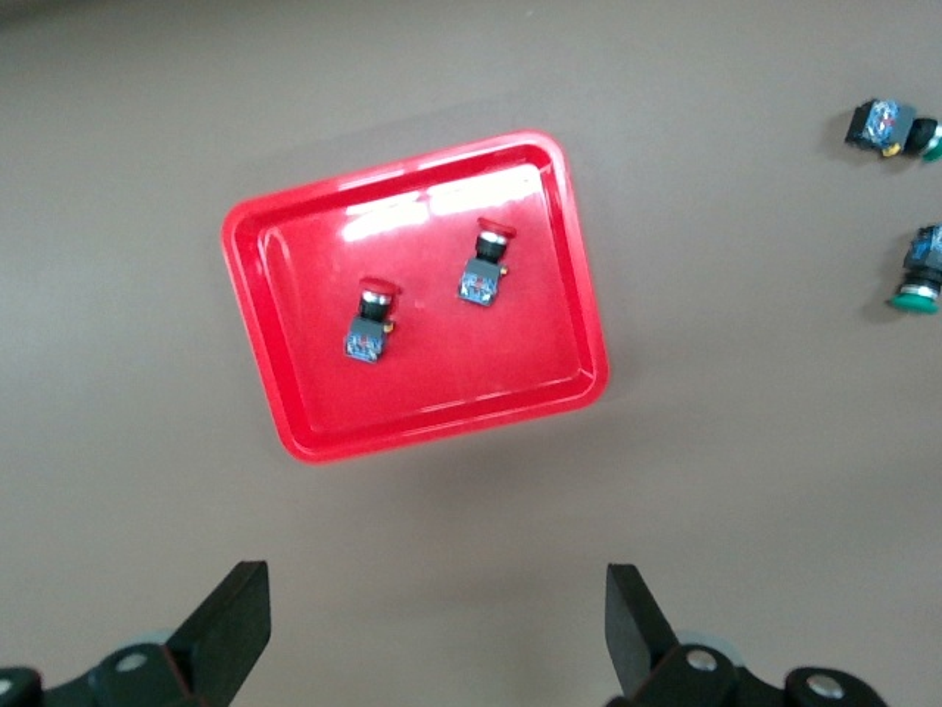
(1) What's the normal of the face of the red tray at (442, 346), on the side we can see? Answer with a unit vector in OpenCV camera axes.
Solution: x=-0.05, y=0.15, z=-0.99
